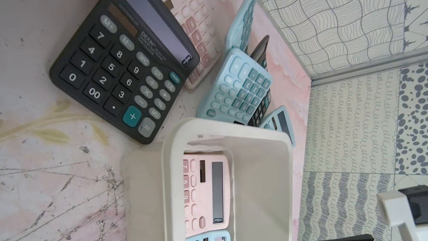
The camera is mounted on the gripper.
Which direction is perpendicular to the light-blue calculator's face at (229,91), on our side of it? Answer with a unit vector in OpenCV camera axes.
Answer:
(0.51, 0.53, -0.68)
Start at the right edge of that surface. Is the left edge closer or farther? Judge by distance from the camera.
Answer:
closer
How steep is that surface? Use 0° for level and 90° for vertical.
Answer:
40 deg
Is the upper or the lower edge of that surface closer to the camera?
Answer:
upper
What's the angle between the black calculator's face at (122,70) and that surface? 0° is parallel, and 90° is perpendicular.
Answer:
33 deg
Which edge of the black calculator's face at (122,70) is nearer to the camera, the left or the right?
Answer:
left
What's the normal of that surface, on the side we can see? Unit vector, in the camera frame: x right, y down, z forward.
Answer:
(0.67, -0.01, -0.74)
